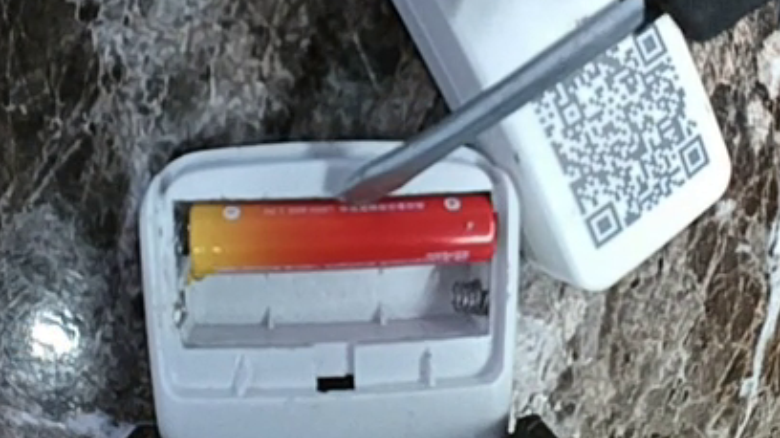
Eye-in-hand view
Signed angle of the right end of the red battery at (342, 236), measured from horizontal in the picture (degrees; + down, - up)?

-2

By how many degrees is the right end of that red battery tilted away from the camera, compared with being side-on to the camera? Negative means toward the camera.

5

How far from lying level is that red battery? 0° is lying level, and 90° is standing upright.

5 degrees

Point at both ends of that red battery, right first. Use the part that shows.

(496, 229) and (188, 238)

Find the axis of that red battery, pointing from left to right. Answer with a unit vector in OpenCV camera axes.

[0.99, -0.03, 0.16]

